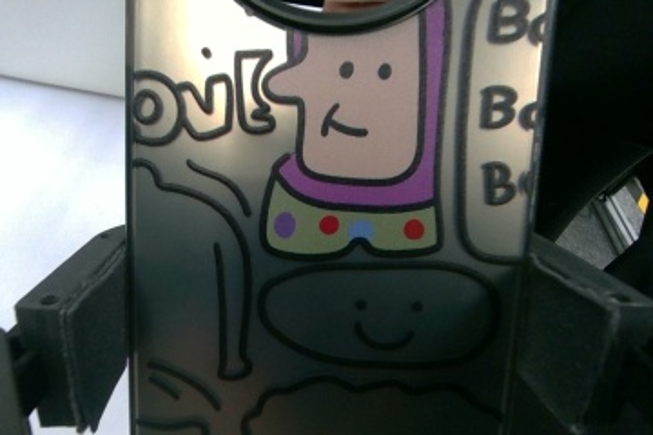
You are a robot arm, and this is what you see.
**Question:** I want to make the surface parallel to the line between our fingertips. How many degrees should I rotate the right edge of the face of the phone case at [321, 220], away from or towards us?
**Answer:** turn it 4° away from us

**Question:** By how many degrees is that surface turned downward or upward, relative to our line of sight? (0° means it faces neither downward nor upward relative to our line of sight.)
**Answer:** 8° downward

